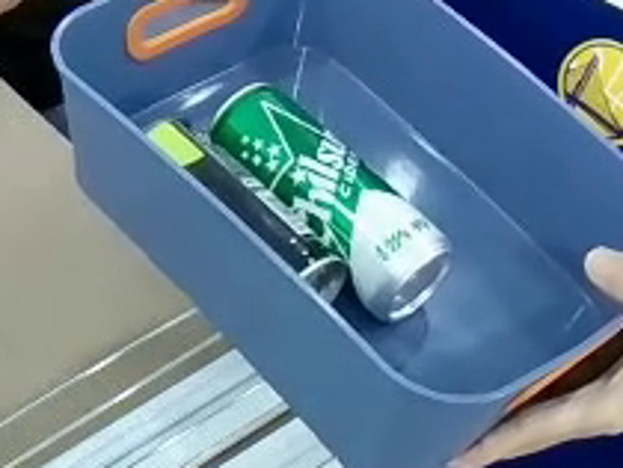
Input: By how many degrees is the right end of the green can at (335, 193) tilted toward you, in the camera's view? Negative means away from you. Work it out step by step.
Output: Ends: right (435, 294); left (232, 96)
Axis, left to right (right, down, forward): (0.66, 0.67, -0.35)
Result: 21
